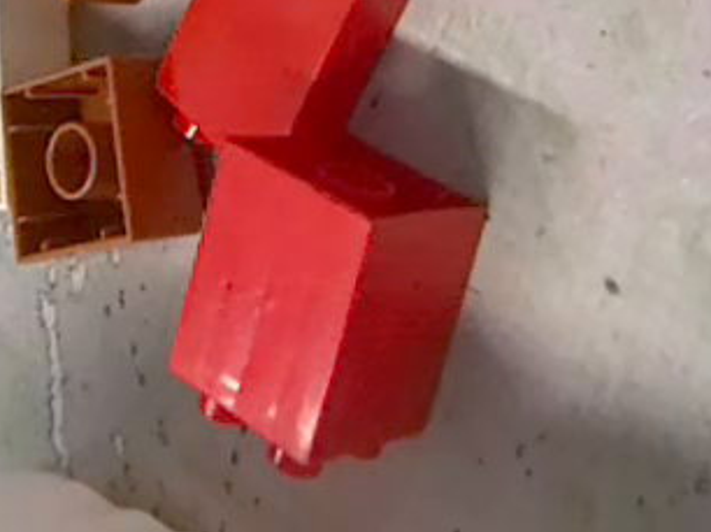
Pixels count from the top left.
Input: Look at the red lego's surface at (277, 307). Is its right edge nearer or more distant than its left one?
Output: Nearer
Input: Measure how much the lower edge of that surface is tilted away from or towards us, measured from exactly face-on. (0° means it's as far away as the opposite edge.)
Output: Away by 7°
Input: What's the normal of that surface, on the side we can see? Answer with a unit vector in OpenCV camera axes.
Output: (-0.57, 0.09, -0.81)
